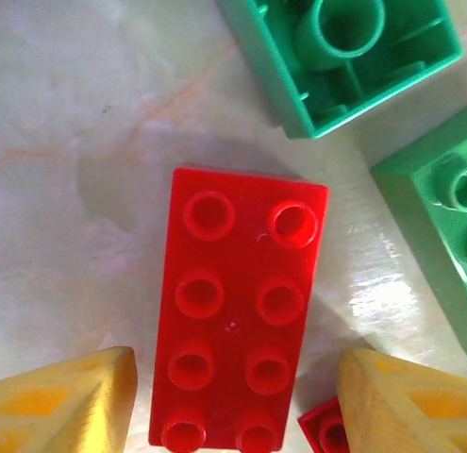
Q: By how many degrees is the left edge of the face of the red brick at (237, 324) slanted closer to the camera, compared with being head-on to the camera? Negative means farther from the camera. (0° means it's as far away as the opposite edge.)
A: 3
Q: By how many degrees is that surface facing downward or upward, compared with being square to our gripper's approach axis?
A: Upward by 17°
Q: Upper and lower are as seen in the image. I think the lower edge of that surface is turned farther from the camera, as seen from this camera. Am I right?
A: Yep
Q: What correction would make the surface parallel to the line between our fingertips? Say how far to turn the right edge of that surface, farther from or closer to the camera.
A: Turn it closer to the camera by 3°
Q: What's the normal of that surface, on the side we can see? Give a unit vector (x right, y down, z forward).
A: [0.04, 0.22, -0.98]
